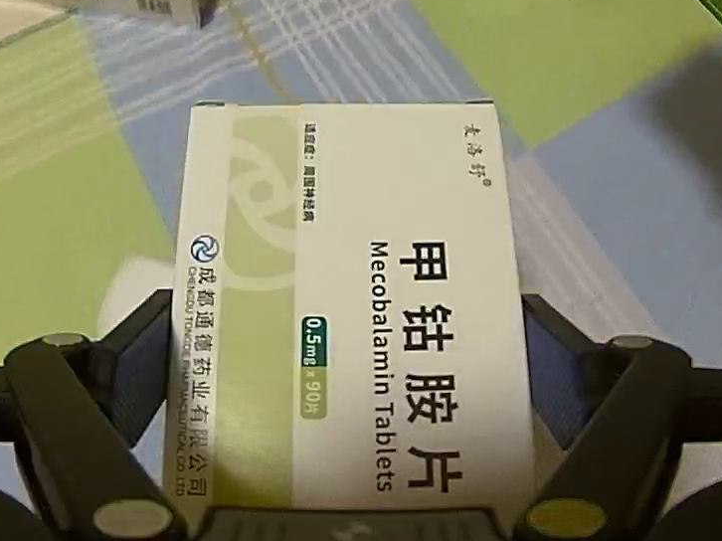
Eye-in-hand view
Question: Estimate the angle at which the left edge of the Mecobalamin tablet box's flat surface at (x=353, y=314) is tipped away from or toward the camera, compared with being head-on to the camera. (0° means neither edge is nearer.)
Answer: 1° toward

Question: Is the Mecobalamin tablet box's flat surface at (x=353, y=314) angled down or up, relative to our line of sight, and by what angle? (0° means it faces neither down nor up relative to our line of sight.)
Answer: 18° up

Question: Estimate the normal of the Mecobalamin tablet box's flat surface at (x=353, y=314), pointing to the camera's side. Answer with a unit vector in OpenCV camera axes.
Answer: x=0.03, y=-0.37, z=-0.93

